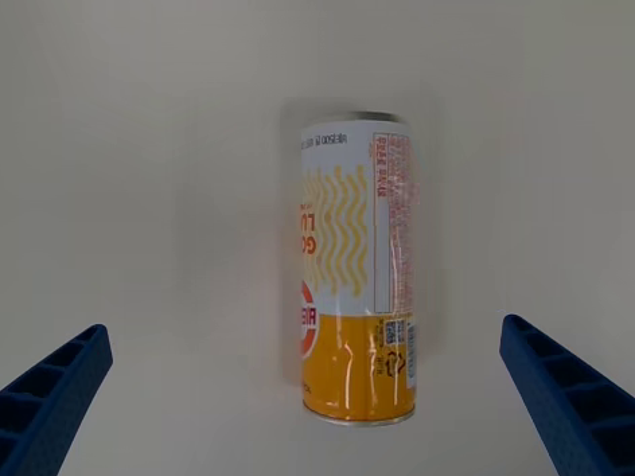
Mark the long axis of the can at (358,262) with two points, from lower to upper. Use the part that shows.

(358,423) and (358,112)

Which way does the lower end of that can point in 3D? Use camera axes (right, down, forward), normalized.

(-0.01, 1.00, 0.03)

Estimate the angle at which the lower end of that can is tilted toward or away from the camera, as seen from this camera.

5° away from the camera

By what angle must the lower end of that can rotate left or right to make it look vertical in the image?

0°

